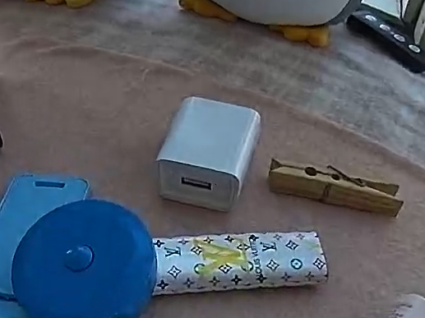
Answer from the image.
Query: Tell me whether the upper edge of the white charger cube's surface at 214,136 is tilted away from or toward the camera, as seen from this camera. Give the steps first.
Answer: Normal (right, down, forward): [0.11, -0.72, -0.68]
Result: Away.
